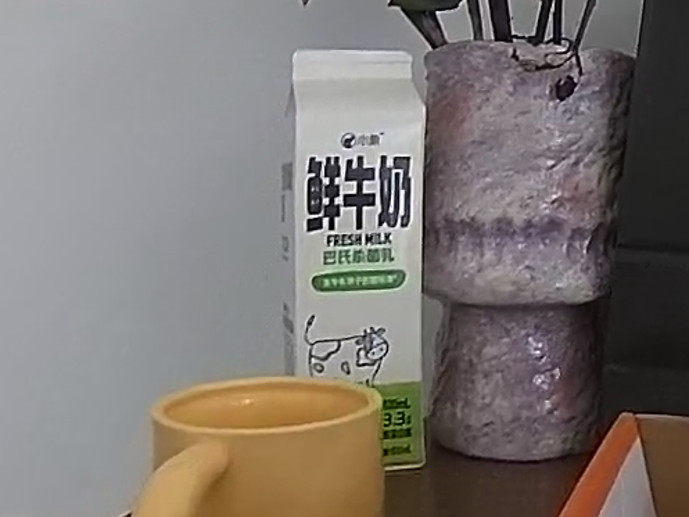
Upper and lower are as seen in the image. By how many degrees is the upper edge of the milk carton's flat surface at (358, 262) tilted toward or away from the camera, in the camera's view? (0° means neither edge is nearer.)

4 degrees toward.

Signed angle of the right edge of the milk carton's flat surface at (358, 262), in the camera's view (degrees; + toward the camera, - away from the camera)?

-10

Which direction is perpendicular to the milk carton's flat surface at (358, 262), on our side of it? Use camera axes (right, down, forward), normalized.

[0.16, 0.07, -0.99]

